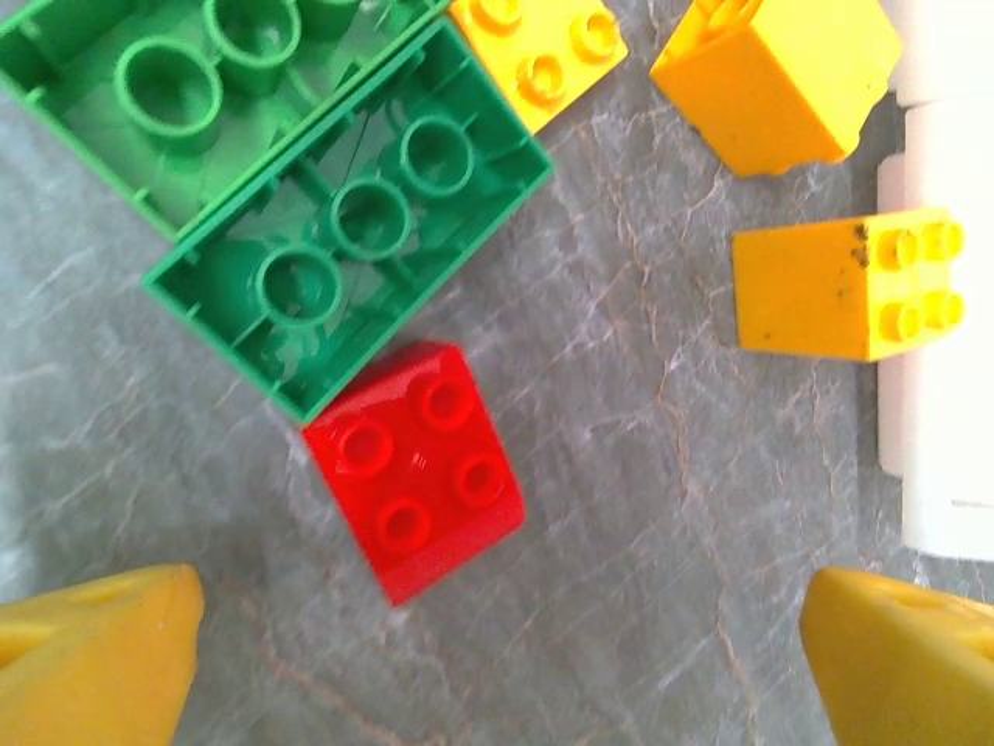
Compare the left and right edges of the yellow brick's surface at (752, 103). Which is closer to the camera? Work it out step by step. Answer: Normal (right, down, forward): x=-0.52, y=0.84, z=-0.13
Result: The right edge.
